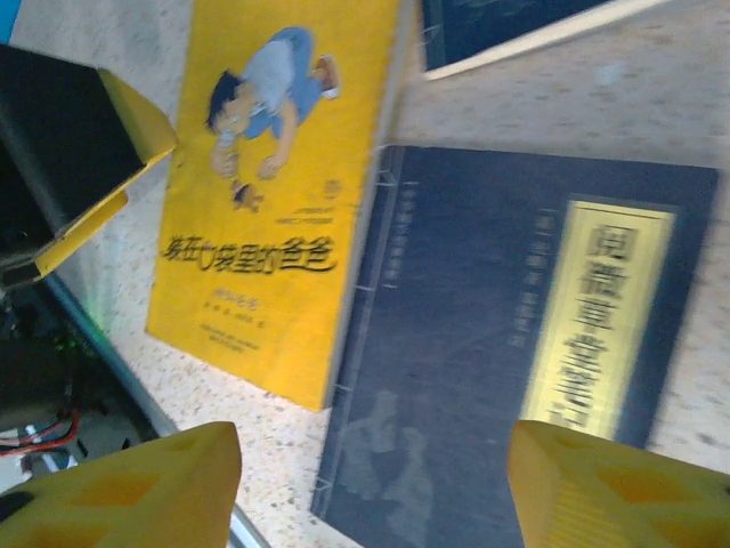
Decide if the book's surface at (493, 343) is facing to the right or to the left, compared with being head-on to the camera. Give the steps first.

Normal (right, down, forward): [-0.54, 0.01, -0.84]
Result: left

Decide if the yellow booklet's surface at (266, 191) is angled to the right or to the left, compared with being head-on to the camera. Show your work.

Normal (right, down, forward): [-0.52, -0.01, -0.85]
Result: left

